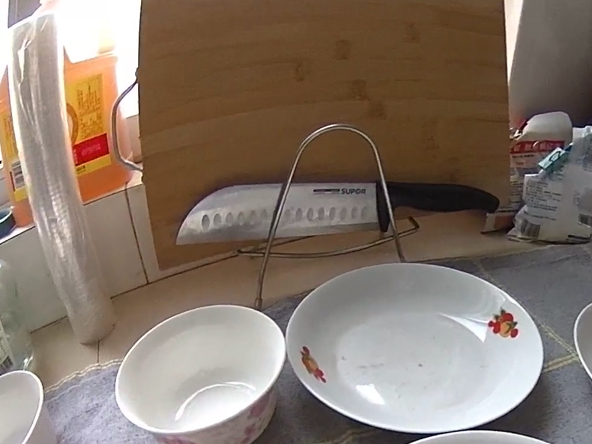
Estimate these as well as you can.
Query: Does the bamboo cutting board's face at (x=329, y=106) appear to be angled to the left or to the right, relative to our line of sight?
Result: Right
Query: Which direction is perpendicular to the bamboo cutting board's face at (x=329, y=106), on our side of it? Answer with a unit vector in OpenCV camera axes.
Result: x=0.23, y=0.06, z=-0.97
